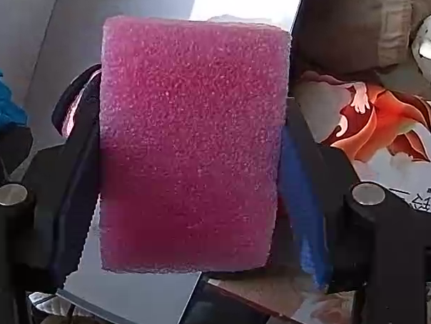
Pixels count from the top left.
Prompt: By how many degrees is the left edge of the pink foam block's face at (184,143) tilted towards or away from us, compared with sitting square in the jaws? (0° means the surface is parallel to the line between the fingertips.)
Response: 4° towards us

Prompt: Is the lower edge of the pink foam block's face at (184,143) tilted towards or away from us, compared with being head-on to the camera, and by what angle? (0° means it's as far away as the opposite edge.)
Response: 16° away from us

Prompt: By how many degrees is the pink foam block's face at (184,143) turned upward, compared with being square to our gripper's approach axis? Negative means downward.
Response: 17

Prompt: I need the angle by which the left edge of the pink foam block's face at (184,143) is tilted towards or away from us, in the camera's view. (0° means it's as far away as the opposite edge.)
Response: 3° towards us

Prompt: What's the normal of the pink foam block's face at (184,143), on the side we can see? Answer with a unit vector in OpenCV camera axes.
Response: x=0.12, y=0.32, z=-0.94

